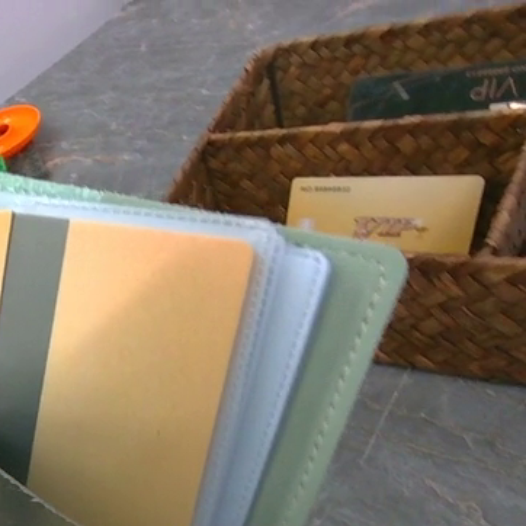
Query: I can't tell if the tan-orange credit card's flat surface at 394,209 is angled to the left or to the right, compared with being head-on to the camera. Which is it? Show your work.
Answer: Normal (right, down, forward): x=-0.33, y=0.13, z=-0.94
Result: left
